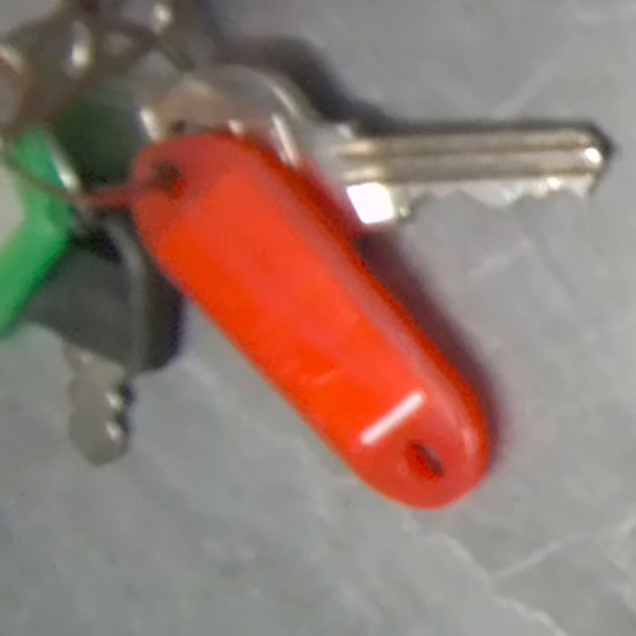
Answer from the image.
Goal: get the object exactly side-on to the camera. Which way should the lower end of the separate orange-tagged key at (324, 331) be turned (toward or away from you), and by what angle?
Turn it 9 deg away from me

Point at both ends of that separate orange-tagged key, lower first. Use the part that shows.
(462, 494) and (164, 140)

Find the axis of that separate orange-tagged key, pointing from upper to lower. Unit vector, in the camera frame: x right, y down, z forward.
x=0.54, y=0.83, z=-0.16

